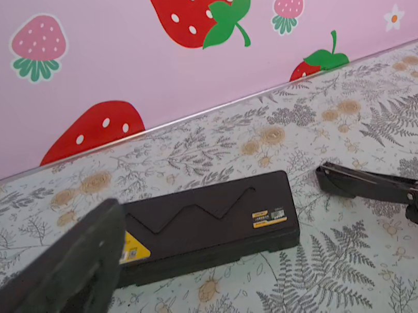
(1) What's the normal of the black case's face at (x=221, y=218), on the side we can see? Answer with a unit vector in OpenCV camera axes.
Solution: [-0.18, -0.73, -0.66]
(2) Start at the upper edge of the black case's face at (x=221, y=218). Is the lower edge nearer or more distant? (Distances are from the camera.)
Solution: Nearer
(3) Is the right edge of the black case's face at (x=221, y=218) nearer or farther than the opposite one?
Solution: Nearer
